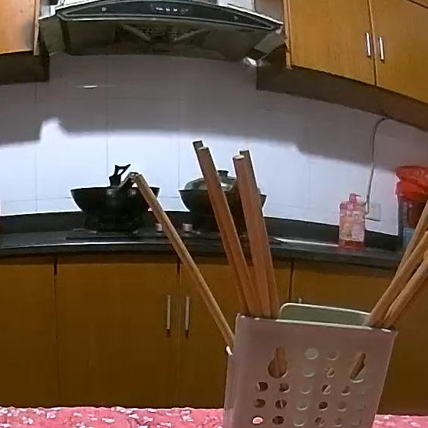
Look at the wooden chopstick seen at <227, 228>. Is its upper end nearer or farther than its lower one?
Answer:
nearer
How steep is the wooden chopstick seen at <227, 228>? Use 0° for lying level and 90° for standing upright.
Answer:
69°
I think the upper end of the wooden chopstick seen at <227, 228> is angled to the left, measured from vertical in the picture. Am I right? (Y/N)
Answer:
Y
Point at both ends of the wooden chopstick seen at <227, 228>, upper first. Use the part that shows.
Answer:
<198, 140> and <252, 317>
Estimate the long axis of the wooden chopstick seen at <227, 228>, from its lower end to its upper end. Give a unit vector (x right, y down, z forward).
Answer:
x=-0.27, y=-0.95, z=-0.15
